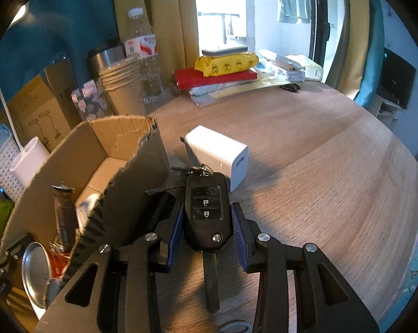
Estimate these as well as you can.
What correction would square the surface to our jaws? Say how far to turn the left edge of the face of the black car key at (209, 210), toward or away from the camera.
turn it toward the camera by 4 degrees
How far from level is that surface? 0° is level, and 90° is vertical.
6 degrees
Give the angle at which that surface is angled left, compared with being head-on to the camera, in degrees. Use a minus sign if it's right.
4
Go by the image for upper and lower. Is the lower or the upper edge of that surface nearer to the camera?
the lower edge
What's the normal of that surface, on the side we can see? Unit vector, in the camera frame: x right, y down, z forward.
(-0.06, -0.58, -0.81)
